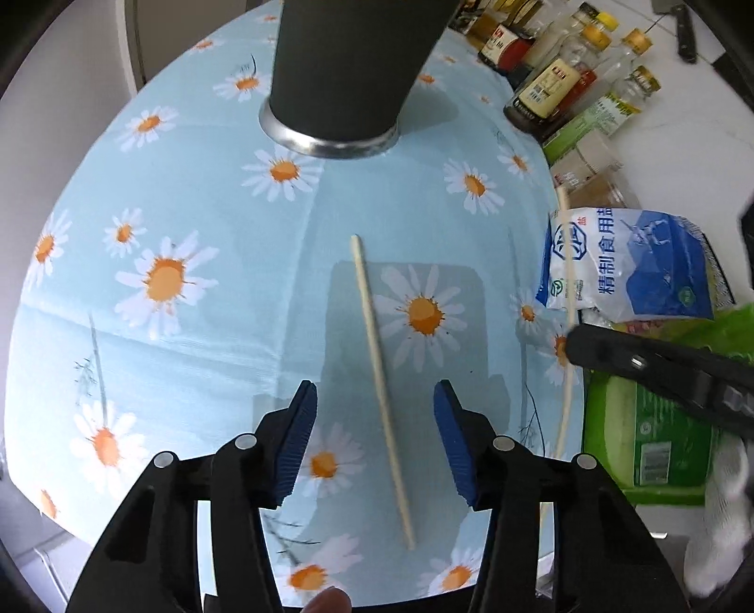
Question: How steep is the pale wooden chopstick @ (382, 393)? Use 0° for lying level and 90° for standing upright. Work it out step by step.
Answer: Ends: lower (411, 549); upper (355, 234)
Axis, upper to lower (right, down, forward): x=0.17, y=0.96, z=-0.24
Up: x=0.29, y=-0.29, z=-0.91
Result: 0 degrees

